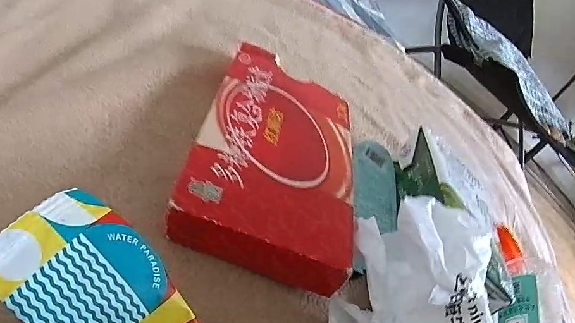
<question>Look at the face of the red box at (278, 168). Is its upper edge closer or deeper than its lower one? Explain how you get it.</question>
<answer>Normal (right, down, forward): (0.39, -0.67, -0.63)
Result: deeper</answer>
